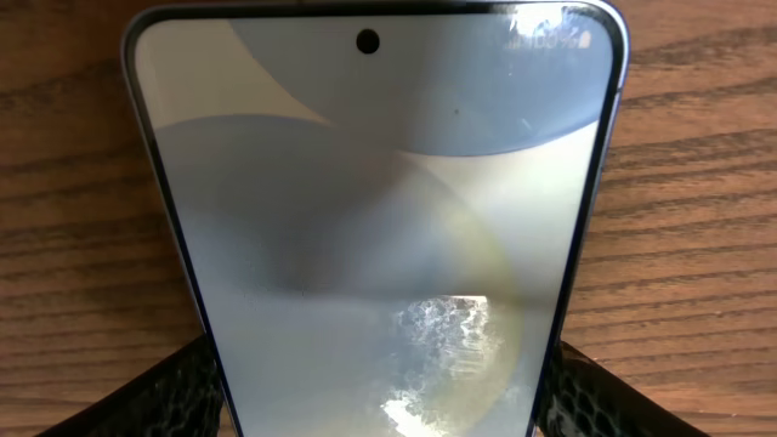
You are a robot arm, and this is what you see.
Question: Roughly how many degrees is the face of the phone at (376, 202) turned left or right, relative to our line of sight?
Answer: 3 degrees left.

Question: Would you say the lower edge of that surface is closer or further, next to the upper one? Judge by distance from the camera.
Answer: Further.

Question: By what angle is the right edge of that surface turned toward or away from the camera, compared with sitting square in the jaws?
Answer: 1 degree toward.

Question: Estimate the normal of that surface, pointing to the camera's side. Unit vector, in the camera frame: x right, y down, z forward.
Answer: [-0.02, 0.44, -0.90]

